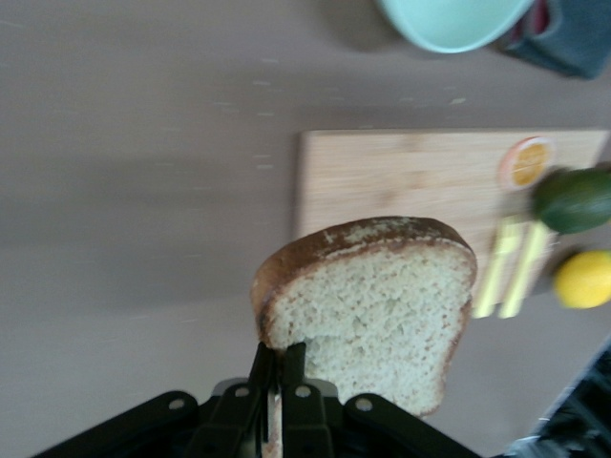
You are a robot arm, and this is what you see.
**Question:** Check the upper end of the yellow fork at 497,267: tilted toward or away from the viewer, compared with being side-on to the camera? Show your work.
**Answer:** Ends: upper 514,215; lower 479,319
Axis, lower to upper (right, down, forward): x=-0.07, y=-0.80, z=-0.60
Result: toward

